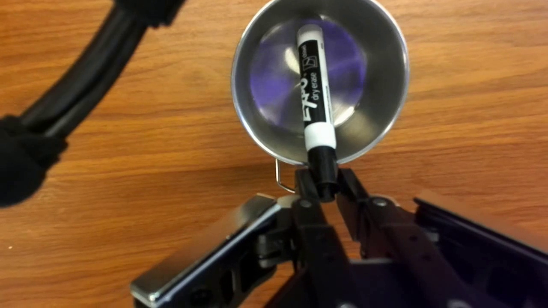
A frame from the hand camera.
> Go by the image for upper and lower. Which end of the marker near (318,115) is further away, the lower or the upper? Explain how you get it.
Ends: upper (308,24); lower (327,201)
Axis, lower to upper (right, down, forward): (-0.03, -0.90, 0.42)
Result: Upper.
